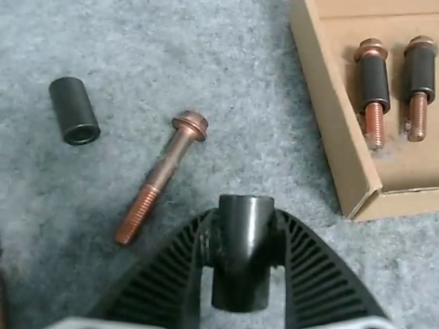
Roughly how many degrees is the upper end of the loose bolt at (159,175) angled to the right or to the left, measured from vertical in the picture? To the right by 30°
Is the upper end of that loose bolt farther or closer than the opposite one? Farther
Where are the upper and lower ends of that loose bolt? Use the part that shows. (196,112) and (119,243)
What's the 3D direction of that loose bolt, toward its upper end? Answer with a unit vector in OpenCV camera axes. [0.41, -0.83, 0.36]
